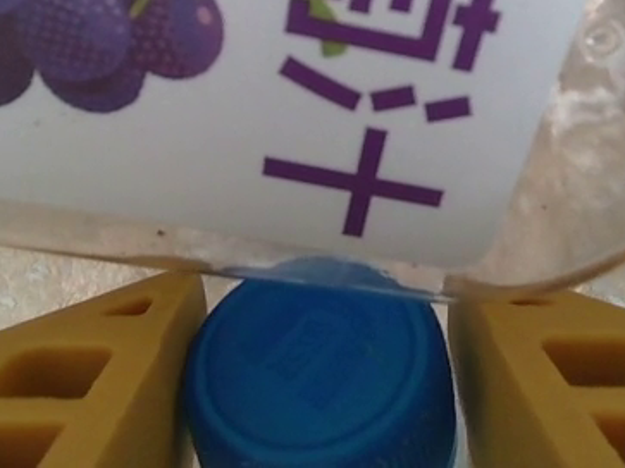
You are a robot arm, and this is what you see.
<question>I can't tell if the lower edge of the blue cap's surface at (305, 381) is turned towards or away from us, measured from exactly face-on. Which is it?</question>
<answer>Towards us.</answer>
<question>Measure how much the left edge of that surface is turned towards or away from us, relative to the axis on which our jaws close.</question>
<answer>7° away from us.</answer>
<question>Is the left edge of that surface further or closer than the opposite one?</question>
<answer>Further.</answer>
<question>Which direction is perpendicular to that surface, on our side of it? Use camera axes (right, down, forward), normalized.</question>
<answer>x=-0.12, y=-0.50, z=-0.86</answer>
